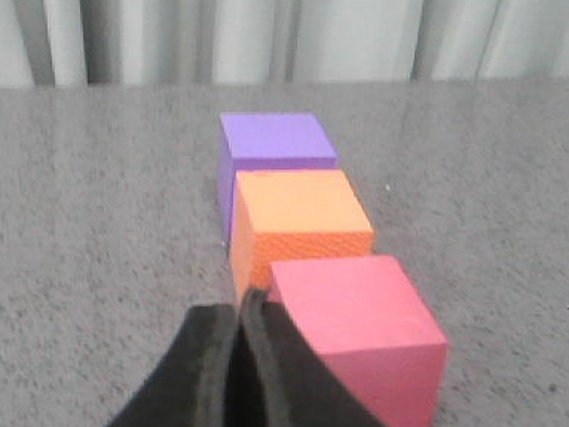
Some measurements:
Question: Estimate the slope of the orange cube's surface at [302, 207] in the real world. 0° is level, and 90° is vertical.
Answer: 0°

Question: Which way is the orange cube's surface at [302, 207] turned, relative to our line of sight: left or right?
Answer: Right

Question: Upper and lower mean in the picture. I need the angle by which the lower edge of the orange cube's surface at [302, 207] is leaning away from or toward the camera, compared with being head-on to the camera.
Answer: 59° toward the camera

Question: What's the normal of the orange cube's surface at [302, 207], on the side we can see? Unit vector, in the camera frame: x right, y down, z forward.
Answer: x=0.09, y=-0.85, z=-0.52

